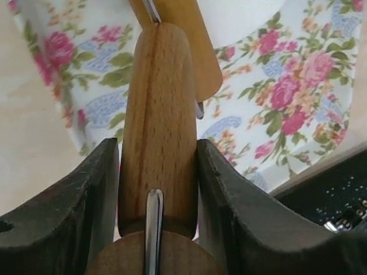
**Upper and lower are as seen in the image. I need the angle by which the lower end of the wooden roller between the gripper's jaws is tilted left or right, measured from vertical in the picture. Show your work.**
Ends: lower (162, 238); upper (157, 24)
Result: Right by 1°.

